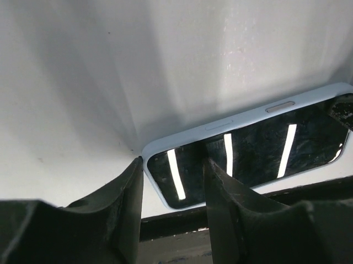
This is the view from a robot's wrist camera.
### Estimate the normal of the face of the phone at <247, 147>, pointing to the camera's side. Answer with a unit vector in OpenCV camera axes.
(0.16, 0.59, -0.79)

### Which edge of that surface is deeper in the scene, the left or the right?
Right.

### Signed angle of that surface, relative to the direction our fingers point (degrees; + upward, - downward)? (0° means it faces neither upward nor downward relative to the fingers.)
13

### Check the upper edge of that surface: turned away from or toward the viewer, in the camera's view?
Toward.

